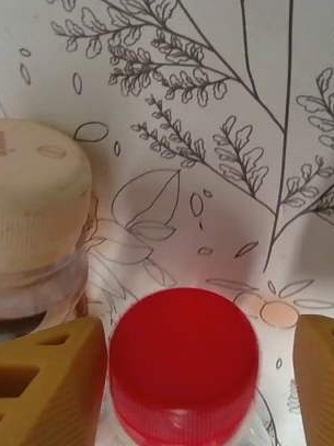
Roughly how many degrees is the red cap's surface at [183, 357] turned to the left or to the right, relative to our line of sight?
5° left
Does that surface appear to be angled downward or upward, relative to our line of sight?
Up
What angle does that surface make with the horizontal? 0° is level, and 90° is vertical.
80°
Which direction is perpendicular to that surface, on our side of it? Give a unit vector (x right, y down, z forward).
[-0.11, -0.64, -0.76]
